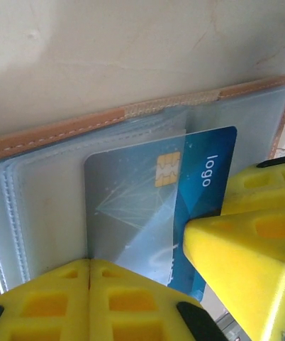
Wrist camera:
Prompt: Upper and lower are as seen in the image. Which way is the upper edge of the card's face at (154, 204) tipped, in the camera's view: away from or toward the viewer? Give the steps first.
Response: Normal (right, down, forward): [0.52, 0.39, -0.76]
Result: Toward

